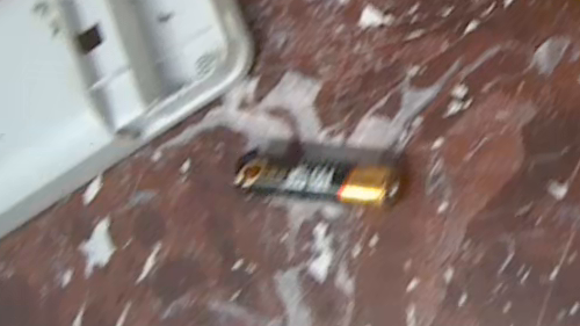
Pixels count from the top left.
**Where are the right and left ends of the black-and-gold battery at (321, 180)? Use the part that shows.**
(401, 185) and (235, 175)

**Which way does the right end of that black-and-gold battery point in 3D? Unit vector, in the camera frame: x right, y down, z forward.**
[0.87, 0.09, -0.49]

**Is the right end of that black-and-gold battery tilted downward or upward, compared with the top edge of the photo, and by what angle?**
Down by 3 deg.

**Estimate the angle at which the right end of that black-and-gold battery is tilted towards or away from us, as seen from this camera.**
Towards by 27 deg.

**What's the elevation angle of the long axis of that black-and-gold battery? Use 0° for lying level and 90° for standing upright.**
3 deg.

